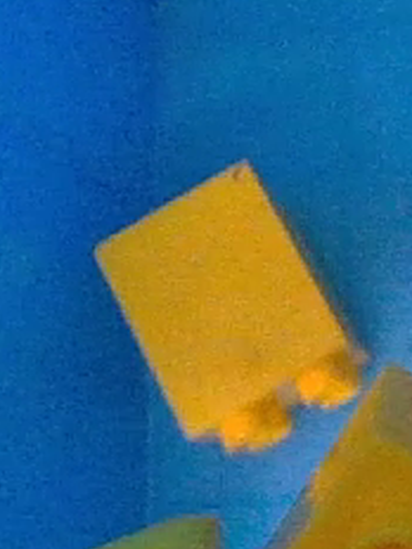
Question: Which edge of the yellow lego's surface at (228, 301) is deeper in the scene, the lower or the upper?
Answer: The upper edge

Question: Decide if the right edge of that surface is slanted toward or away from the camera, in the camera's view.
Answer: Toward the camera

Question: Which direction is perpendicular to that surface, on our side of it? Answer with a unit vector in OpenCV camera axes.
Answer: x=-0.30, y=-0.20, z=-0.93

